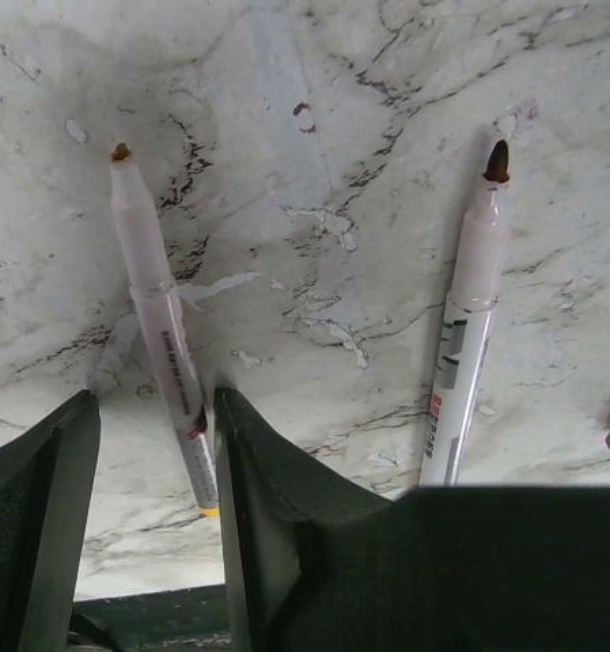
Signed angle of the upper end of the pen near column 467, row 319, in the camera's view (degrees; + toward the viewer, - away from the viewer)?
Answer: 46
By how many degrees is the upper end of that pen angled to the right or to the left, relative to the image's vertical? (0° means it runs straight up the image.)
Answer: 10° right.
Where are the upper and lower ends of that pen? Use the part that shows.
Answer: column 497, row 140 and column 437, row 488
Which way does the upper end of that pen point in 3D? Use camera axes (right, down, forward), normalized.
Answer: (-0.07, -0.74, -0.67)
